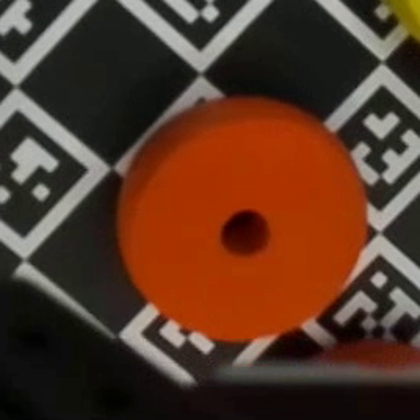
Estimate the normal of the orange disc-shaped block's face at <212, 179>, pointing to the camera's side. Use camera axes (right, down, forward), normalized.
(0.19, 0.41, -0.89)
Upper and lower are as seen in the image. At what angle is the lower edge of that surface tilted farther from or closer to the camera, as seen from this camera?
23 degrees farther
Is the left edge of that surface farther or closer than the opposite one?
Closer
